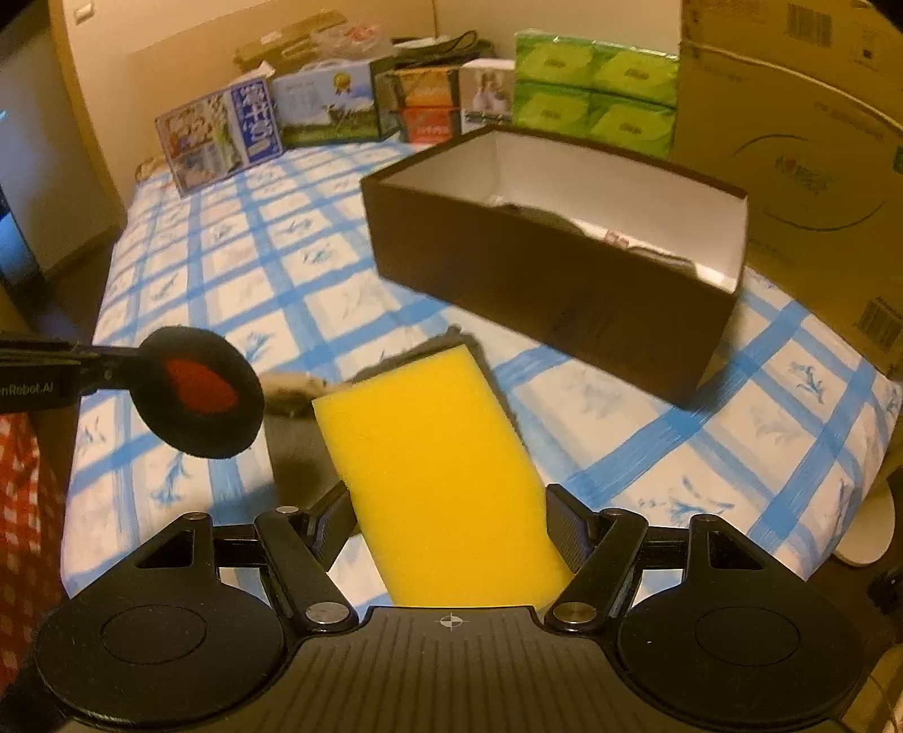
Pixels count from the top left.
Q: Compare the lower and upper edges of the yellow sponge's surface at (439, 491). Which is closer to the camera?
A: lower
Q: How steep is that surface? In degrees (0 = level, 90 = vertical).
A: 13°
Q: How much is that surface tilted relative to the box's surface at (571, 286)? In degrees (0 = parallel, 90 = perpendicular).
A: 84°
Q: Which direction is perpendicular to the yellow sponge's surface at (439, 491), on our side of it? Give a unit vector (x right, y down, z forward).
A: (0.02, -0.52, -0.85)
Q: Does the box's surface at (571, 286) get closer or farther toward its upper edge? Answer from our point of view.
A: closer
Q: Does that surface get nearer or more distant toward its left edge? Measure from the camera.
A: more distant
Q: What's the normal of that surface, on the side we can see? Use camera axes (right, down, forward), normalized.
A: (-0.60, 0.61, -0.52)
